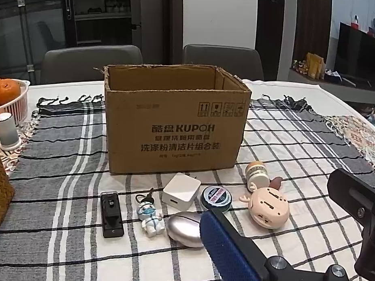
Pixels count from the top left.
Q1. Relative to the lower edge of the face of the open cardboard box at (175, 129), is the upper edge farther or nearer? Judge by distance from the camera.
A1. nearer

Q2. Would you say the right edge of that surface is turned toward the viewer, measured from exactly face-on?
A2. no

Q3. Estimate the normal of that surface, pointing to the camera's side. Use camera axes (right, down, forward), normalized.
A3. x=0.24, y=0.55, z=-0.80

